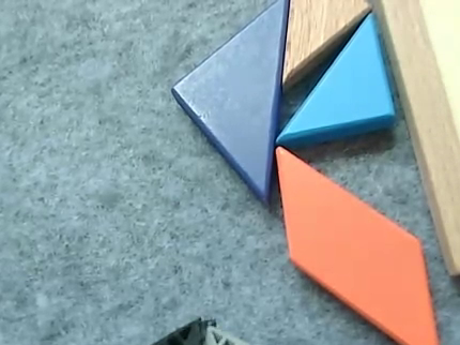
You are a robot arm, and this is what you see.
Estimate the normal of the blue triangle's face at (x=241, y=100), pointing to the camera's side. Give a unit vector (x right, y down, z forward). [-0.20, -0.31, -0.93]
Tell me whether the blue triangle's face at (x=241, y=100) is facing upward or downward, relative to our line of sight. upward
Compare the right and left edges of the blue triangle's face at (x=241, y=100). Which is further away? the left edge
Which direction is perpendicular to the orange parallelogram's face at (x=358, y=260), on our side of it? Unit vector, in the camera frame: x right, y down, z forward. [-0.21, -0.31, -0.93]
